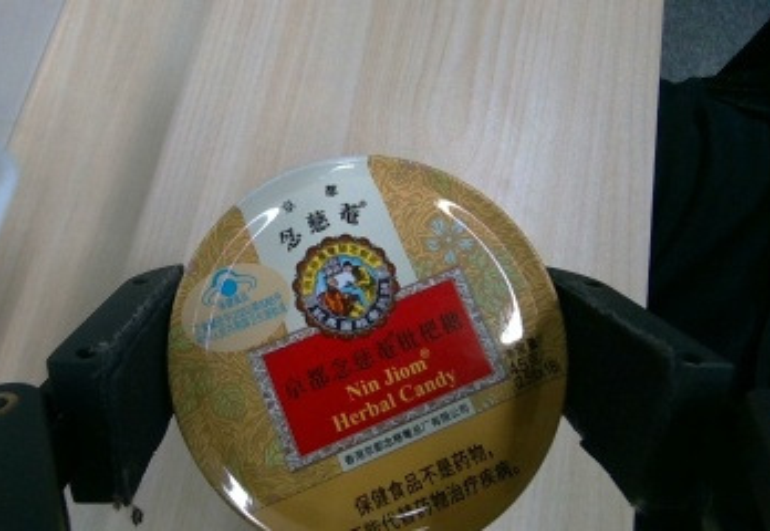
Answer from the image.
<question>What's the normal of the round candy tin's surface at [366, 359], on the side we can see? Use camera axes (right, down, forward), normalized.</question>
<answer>x=0.17, y=-0.14, z=-0.97</answer>
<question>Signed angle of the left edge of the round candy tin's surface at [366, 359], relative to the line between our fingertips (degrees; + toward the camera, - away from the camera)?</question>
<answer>2</answer>
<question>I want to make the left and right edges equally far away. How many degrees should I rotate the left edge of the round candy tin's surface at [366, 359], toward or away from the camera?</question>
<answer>turn it 8° away from the camera</answer>
